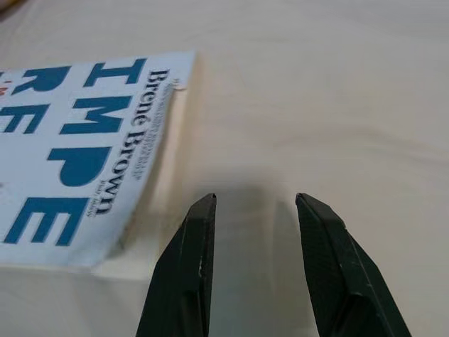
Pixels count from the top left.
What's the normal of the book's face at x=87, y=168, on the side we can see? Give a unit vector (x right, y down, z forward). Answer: (-0.15, -0.55, -0.82)
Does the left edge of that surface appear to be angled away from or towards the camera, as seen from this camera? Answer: Away.
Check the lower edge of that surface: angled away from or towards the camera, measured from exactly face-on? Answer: Towards.
